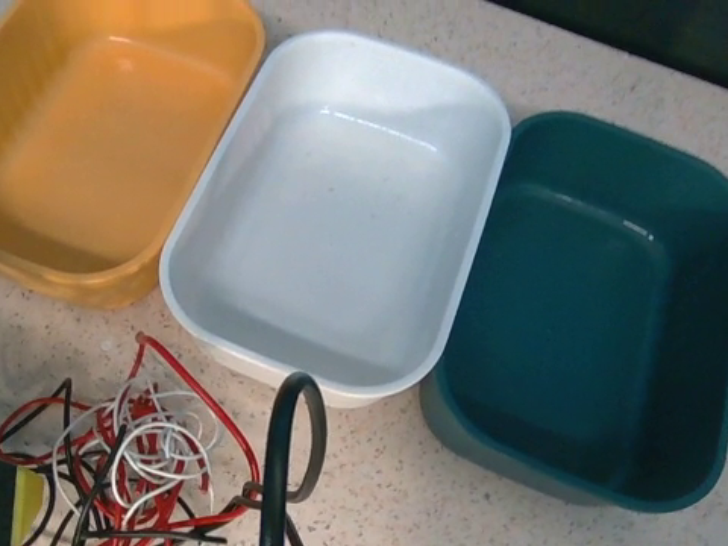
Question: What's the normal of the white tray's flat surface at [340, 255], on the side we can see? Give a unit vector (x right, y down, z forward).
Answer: x=0.21, y=-0.48, z=-0.85

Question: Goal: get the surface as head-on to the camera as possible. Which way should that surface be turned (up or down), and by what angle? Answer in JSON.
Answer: {"turn": "down", "degrees": 31}

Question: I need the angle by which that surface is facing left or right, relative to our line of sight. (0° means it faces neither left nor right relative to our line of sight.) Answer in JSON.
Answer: {"direction": "right", "degrees": 12}

